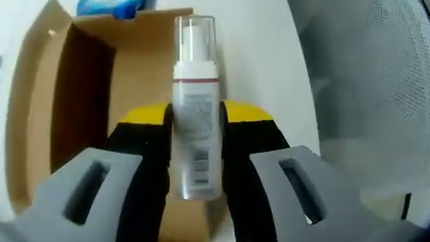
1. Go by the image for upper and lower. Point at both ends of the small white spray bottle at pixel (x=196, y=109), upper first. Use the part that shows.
(x=194, y=15) and (x=199, y=200)
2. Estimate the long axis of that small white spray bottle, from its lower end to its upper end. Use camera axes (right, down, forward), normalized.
[-0.05, -1.00, 0.00]
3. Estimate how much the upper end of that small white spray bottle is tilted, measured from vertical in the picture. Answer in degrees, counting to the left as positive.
2
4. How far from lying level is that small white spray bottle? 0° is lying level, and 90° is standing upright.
3°.
